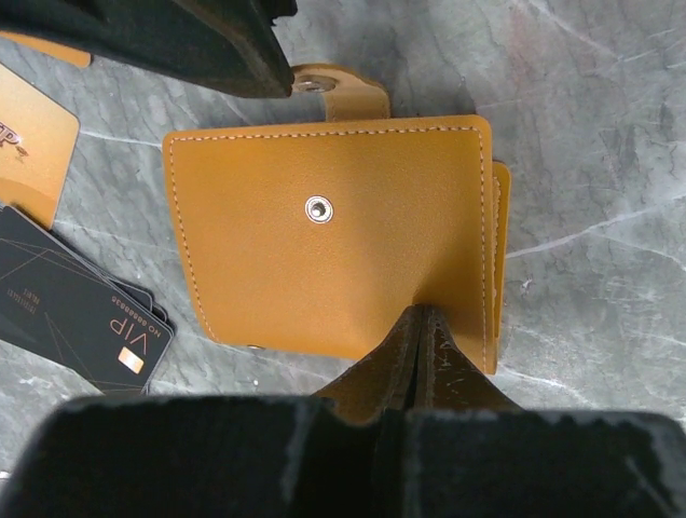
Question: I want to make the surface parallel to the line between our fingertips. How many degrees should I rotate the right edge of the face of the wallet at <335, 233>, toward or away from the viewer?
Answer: Turn it away from the viewer by 9 deg

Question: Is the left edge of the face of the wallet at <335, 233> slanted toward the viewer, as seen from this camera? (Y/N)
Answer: N

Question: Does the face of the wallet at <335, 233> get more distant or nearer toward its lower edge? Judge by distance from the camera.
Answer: More distant

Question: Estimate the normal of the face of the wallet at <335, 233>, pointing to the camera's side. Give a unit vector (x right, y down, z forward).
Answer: (-0.35, 0.33, -0.88)

